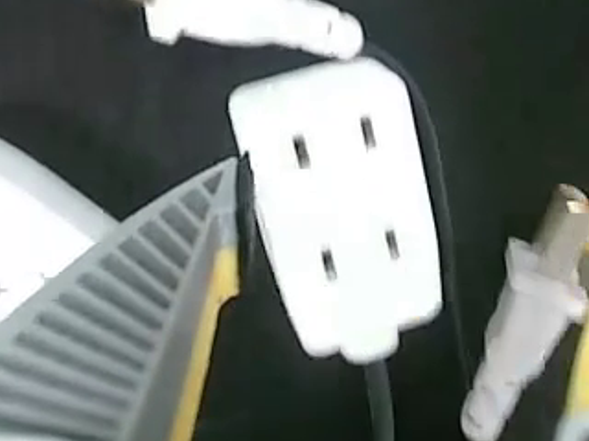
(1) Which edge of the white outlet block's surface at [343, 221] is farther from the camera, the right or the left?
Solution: the right edge
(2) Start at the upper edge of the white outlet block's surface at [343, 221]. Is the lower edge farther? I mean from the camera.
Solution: yes
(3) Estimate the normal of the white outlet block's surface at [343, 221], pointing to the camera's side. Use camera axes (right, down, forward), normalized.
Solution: x=0.15, y=0.37, z=-0.92
